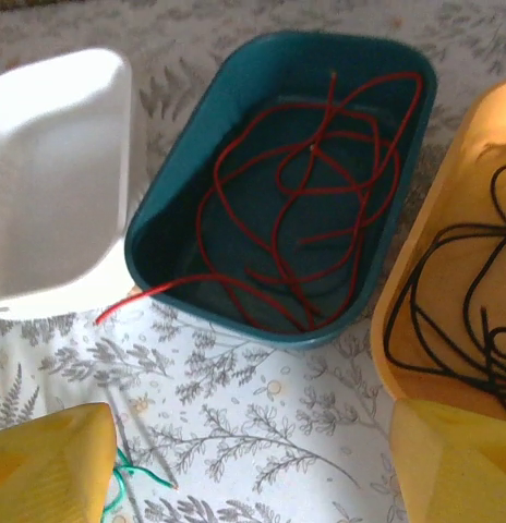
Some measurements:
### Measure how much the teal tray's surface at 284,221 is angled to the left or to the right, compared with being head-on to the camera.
9 degrees left

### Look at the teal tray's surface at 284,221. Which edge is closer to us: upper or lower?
lower

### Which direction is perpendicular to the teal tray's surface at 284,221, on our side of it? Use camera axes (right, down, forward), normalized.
[-0.20, -0.43, -0.88]

